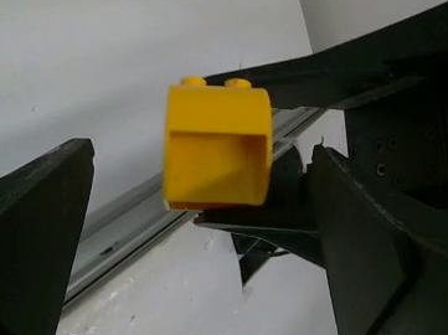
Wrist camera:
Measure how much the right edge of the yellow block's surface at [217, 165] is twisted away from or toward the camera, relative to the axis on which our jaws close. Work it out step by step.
Normal (right, down, forward): x=0.07, y=0.36, z=-0.93
Line between the fingertips: x=1.00, y=0.01, z=0.01
Result: 4 degrees away
